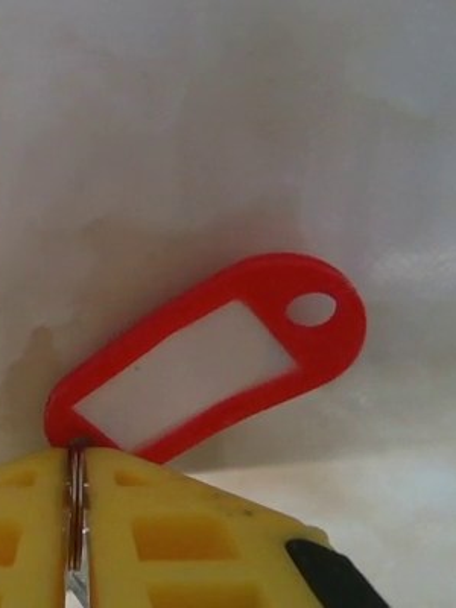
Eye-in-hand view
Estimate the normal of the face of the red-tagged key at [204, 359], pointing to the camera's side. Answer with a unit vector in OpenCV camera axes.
(0.27, 0.52, -0.81)
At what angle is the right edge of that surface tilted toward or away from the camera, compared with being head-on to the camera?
Away from the camera by 17°.
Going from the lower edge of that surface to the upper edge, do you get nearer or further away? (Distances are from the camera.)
Nearer.
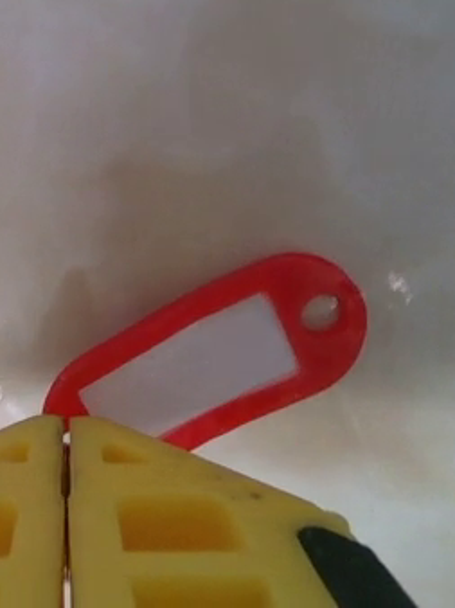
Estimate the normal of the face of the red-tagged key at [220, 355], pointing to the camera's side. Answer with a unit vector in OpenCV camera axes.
(0.13, 0.44, -0.89)
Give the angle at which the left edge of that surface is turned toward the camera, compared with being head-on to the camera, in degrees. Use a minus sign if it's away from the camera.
8
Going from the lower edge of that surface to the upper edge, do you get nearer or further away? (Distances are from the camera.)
Nearer.
